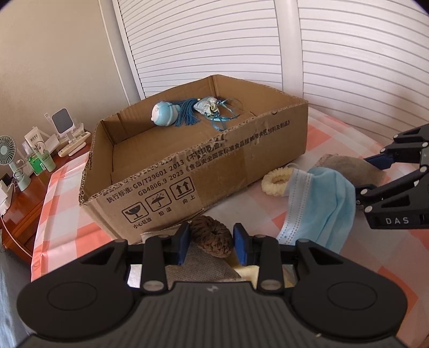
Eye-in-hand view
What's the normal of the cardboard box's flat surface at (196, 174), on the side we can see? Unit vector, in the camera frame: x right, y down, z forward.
(0.46, 0.51, -0.73)
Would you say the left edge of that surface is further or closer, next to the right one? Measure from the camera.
closer
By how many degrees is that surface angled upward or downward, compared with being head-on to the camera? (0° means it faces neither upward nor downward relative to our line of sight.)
34° downward
